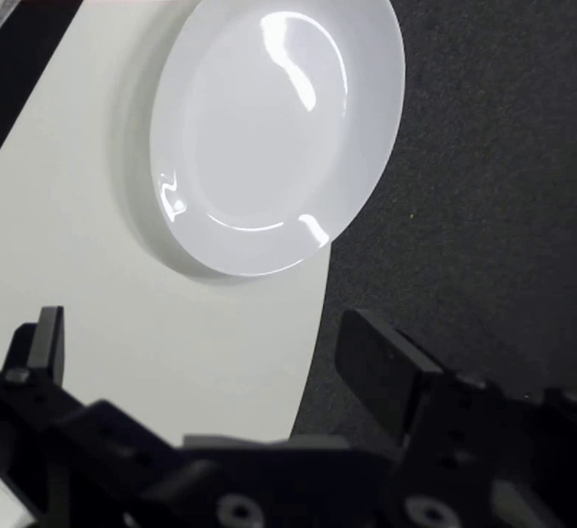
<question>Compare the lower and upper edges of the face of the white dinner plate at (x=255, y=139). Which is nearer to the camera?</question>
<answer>Upper.</answer>
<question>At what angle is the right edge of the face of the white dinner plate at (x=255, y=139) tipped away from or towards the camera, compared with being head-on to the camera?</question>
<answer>40° away.</answer>
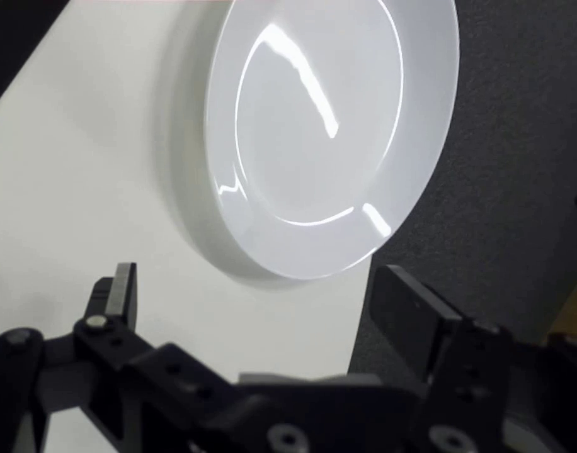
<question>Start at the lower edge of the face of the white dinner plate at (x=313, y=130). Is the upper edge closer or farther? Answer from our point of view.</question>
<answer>Closer.</answer>
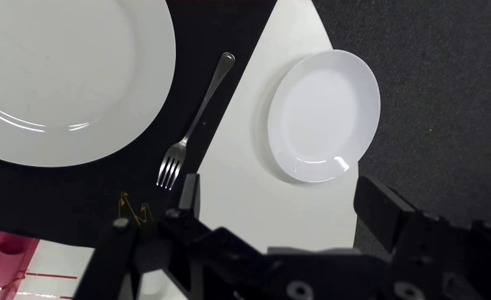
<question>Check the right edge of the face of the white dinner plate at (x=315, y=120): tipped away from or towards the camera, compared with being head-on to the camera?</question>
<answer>Away.</answer>
